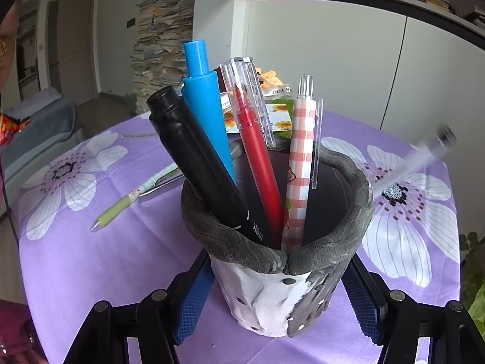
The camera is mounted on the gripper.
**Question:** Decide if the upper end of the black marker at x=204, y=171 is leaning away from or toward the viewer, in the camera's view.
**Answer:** Toward the viewer

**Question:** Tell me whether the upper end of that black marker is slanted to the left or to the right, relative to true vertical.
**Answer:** To the left

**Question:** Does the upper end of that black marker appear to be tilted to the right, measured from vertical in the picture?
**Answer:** No

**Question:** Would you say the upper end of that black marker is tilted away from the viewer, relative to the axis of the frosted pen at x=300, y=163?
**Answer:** No

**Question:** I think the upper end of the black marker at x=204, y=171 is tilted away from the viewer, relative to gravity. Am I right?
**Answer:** Yes

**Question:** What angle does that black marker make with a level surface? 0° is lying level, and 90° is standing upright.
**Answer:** 60 deg

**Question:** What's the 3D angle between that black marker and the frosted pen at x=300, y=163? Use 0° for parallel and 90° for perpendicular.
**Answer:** 39 deg

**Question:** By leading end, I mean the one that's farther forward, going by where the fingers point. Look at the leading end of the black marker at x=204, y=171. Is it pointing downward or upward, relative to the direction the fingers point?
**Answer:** Downward

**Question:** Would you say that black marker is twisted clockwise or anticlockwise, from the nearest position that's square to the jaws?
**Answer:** Anticlockwise

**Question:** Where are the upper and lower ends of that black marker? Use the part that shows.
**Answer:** x=155, y=92 and x=259, y=247

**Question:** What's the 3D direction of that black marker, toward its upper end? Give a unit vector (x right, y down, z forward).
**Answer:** [-0.48, -0.77, -0.41]

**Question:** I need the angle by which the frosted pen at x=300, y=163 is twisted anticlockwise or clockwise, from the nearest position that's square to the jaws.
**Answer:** Clockwise by 5 deg

